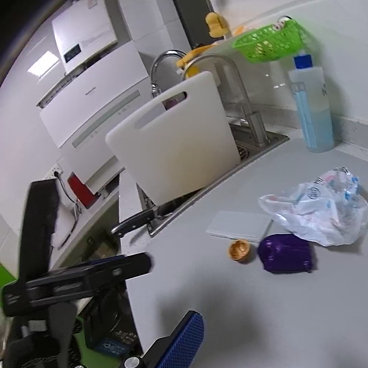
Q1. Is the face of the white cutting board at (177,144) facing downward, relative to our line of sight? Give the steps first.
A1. Normal (right, down, forward): x=0.32, y=0.41, z=-0.86
Result: yep

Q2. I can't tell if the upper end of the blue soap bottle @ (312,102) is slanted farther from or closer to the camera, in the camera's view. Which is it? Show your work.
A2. Ends: upper (302,54); lower (320,152)
Axis, lower to upper (right, down, forward): x=-0.49, y=-0.78, z=-0.38
Result: closer to the camera

